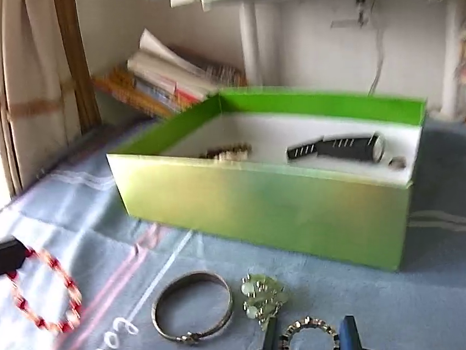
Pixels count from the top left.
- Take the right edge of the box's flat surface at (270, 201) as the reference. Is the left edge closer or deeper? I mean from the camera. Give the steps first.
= Normal (right, down, forward): (-0.50, 0.48, -0.72)
Result: deeper
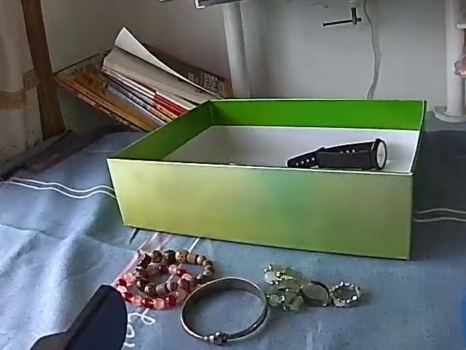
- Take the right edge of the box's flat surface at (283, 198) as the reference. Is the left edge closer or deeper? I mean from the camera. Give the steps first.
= Normal (right, down, forward): (-0.43, 0.41, -0.80)
Result: deeper
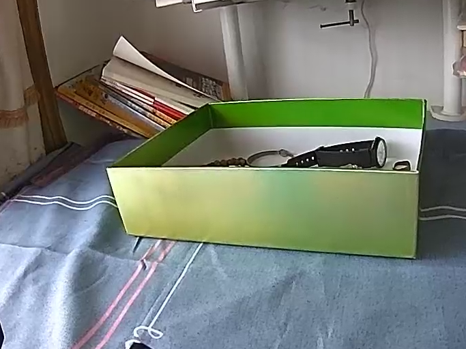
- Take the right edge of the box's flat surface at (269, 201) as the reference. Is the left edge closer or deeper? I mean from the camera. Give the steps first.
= Normal (right, down, forward): (-0.42, 0.43, -0.80)
Result: deeper
